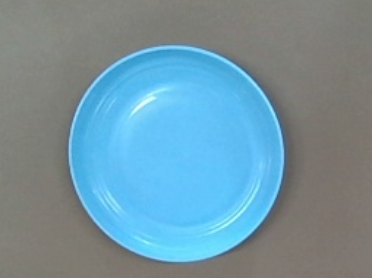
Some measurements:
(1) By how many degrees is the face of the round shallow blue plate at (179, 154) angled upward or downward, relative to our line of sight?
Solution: 6° down
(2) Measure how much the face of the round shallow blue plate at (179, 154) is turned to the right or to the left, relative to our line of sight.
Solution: 7° left
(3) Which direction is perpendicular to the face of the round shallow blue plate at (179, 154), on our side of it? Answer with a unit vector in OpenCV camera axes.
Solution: (-0.11, 0.08, -0.99)
